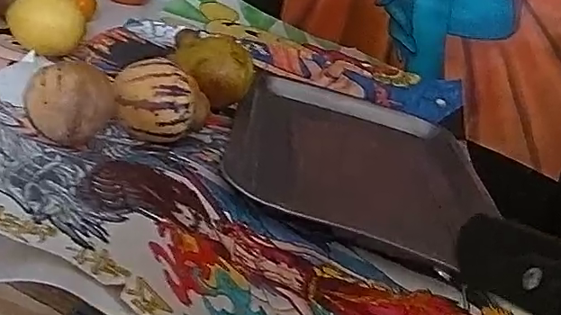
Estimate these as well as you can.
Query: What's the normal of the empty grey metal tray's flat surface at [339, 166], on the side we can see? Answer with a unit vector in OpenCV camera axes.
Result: (0.30, -0.90, -0.32)
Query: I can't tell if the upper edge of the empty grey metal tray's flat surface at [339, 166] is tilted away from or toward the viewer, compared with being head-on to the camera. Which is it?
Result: Away from the viewer.
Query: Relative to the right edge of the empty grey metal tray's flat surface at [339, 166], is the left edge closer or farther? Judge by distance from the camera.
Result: Closer.
